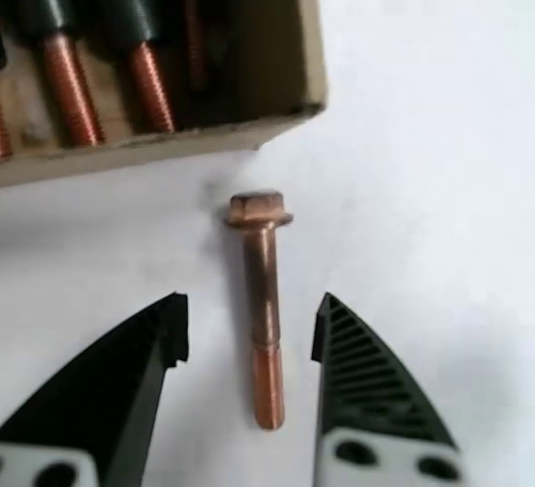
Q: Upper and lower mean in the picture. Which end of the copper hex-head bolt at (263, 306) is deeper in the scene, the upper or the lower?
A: the lower end
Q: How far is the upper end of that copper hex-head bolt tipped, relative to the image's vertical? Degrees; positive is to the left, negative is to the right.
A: 3
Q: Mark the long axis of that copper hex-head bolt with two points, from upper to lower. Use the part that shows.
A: (257, 193) and (271, 429)
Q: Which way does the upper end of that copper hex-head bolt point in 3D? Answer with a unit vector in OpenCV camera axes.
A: x=-0.06, y=-0.98, z=-0.20
